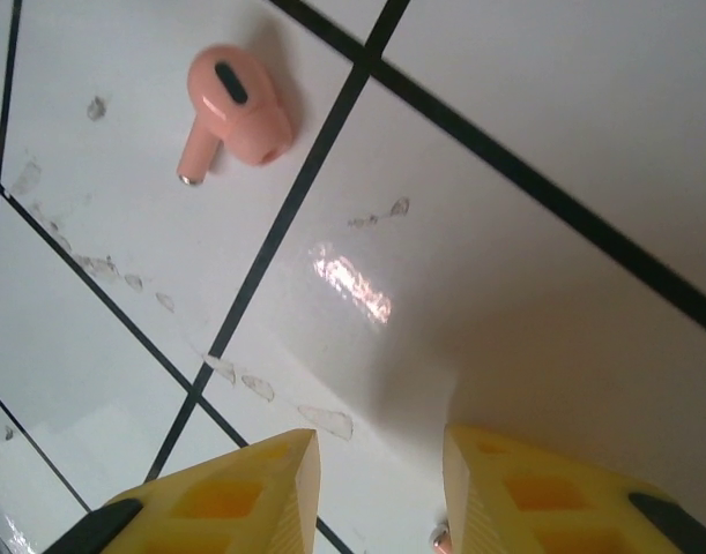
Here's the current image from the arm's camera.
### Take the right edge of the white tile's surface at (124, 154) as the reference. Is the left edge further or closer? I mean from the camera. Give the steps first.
Normal (right, down, forward): [-0.49, 0.25, -0.84]
Result: further

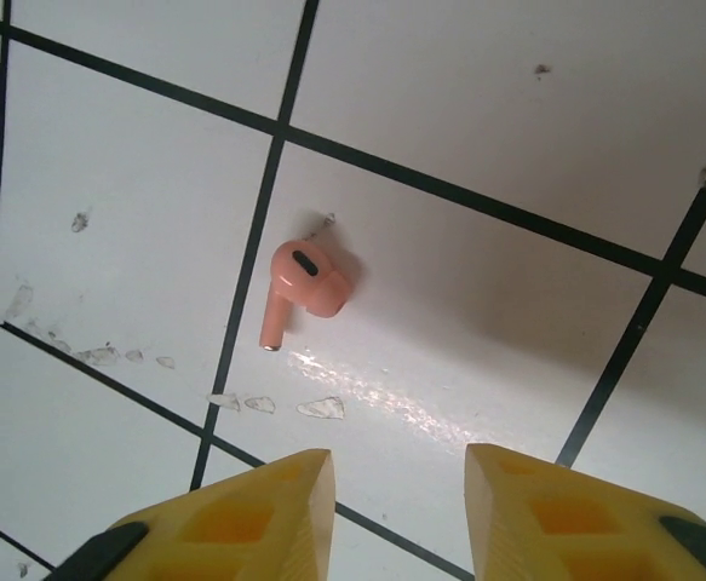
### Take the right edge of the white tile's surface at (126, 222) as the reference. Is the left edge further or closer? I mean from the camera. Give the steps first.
Normal (right, down, forward): [-0.37, 0.20, -0.91]
Result: further

